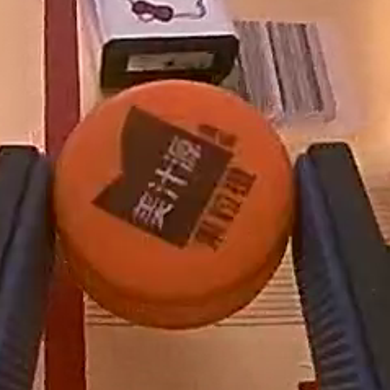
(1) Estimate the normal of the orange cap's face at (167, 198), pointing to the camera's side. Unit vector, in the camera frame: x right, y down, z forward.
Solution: [0.04, -0.36, -0.93]
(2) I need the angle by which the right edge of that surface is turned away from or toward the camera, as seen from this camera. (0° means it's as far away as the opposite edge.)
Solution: away by 1°
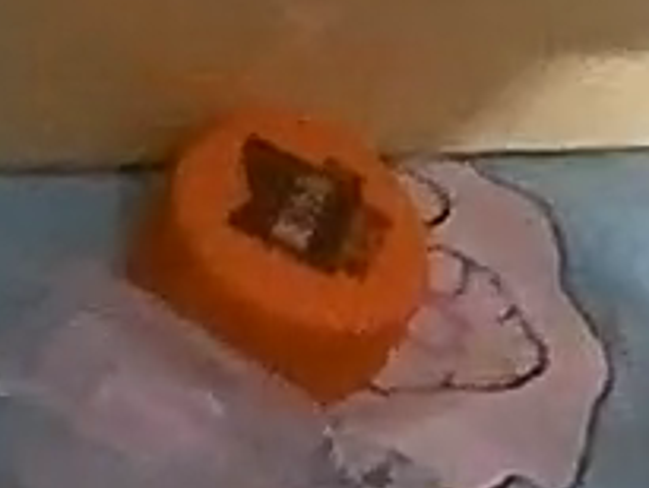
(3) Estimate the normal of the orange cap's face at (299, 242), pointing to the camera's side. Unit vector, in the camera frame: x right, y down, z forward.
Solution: [0.39, -0.60, -0.70]
